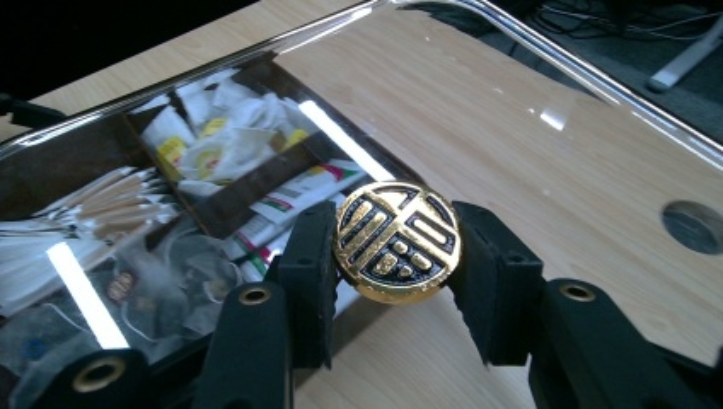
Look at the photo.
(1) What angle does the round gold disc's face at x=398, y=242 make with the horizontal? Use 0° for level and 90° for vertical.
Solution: 5°.
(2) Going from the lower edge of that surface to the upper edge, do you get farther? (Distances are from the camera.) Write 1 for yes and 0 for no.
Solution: 1
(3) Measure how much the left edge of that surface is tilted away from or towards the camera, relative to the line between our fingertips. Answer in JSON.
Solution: {"direction": "away", "degrees": 6}
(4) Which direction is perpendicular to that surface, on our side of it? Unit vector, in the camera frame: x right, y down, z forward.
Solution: (-0.10, -0.51, -0.85)
